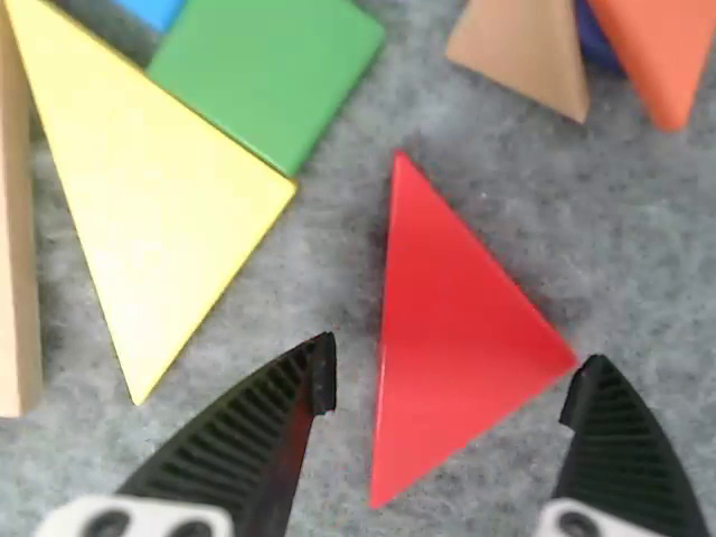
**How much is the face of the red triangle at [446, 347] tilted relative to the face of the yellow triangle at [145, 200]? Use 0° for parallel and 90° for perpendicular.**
4°

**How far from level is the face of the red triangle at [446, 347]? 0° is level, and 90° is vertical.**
2°

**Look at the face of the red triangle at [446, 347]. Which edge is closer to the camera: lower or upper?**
Upper

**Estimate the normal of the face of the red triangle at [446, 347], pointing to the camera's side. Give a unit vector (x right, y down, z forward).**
x=-0.04, y=0.28, z=-0.96

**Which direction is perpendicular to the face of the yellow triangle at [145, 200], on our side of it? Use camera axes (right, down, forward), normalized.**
x=0.03, y=0.30, z=-0.95

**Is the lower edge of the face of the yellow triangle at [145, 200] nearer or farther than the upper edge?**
Farther

